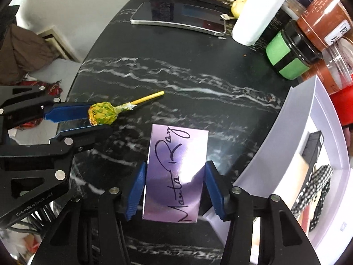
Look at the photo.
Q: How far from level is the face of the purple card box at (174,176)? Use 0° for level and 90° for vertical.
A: 3°
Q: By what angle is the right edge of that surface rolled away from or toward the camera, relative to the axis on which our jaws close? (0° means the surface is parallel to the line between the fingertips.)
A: away from the camera by 6°
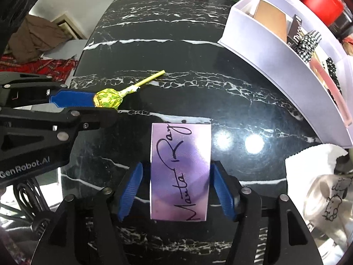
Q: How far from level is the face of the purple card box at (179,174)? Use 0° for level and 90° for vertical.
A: 1°
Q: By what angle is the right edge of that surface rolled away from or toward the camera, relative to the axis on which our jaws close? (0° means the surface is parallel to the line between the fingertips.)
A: toward the camera by 3°
